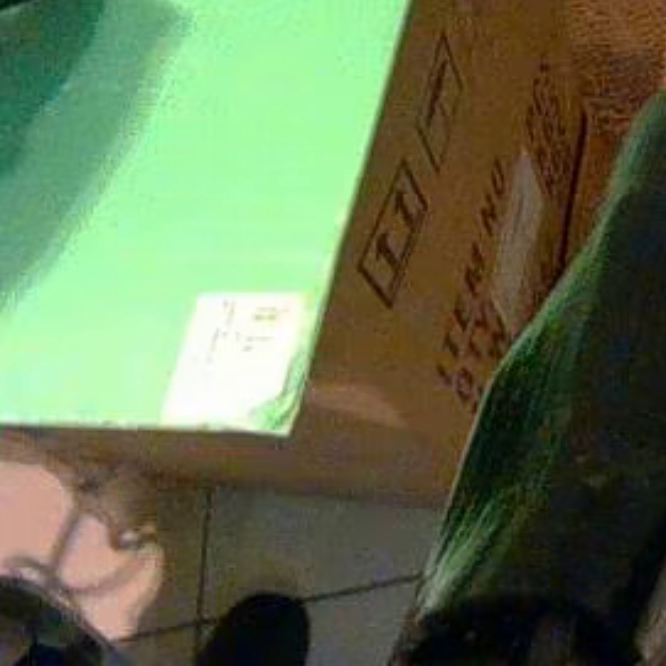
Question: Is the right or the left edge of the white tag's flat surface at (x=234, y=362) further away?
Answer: the left edge

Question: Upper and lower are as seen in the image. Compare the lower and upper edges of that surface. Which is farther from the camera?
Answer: the upper edge

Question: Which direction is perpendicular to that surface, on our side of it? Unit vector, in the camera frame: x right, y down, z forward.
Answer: x=-0.19, y=-0.27, z=-0.94

